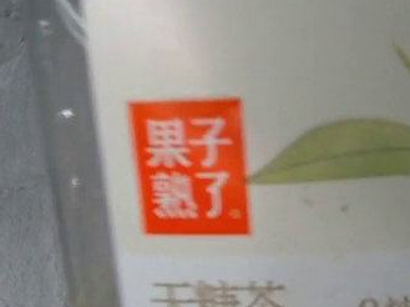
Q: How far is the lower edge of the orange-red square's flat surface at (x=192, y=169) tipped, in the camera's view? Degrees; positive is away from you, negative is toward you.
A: 8
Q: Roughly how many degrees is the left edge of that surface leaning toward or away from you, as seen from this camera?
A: away from me by 16°
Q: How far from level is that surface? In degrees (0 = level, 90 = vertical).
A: 40°
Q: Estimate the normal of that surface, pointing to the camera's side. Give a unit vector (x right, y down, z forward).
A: x=-0.26, y=0.10, z=-0.96
